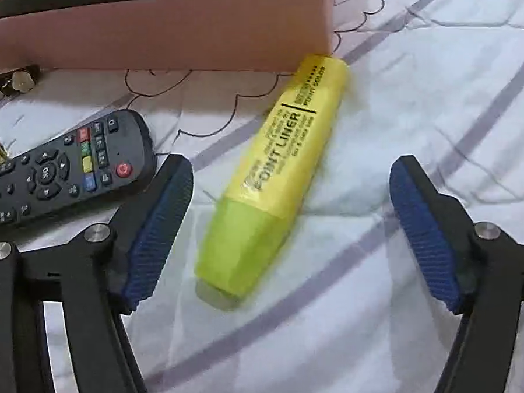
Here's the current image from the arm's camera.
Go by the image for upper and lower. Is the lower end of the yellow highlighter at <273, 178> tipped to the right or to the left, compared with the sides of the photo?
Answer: left
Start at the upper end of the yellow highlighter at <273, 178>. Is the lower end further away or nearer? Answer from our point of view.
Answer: nearer
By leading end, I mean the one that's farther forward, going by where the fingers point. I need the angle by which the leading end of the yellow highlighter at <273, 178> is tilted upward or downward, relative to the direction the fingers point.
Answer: 38° up
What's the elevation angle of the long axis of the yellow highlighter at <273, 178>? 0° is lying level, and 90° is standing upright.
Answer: 1°
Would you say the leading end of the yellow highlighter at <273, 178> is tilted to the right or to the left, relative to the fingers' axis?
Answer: right
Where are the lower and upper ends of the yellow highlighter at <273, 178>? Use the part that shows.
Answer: <214, 298> and <330, 55>
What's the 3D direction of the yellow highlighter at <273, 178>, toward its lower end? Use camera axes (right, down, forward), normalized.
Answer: (-0.42, 0.87, -0.25)
